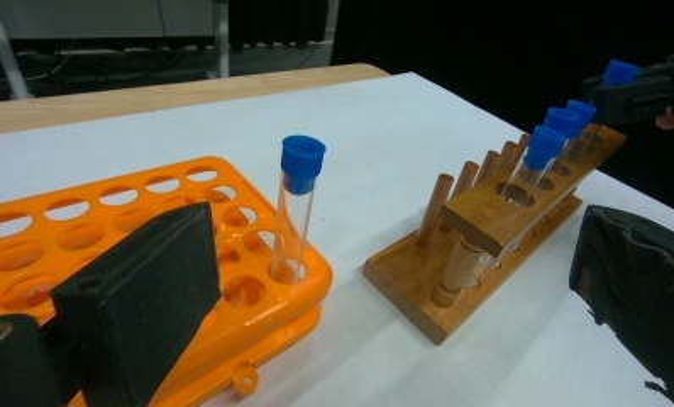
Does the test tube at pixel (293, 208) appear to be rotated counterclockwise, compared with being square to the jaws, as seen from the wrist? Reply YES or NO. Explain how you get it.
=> Ends: lower (281, 282); upper (306, 135)
Axis, upper to lower (right, down, forward): x=-0.20, y=0.78, z=0.59
Fingers: x=0.06, y=-0.30, z=0.95
Result: NO
